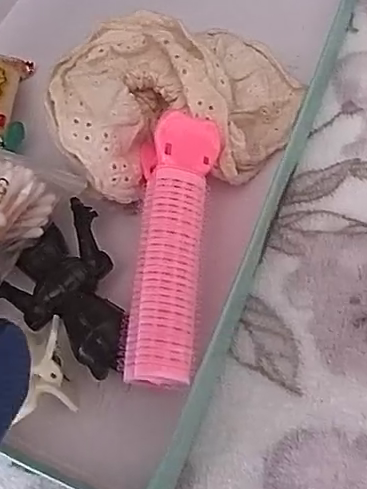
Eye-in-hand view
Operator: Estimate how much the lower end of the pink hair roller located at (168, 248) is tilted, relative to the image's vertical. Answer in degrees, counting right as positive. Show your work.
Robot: Ends: lower (158, 387); upper (183, 110)
Result: -5
